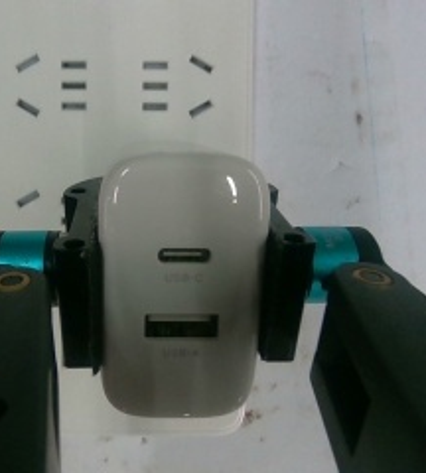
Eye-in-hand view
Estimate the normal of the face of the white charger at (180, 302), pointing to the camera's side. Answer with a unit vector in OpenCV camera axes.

[0.16, 0.17, -0.97]

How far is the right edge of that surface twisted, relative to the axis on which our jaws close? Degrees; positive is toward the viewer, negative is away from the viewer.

2

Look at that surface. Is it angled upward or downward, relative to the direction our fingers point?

up

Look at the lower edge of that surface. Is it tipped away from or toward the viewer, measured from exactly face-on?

away

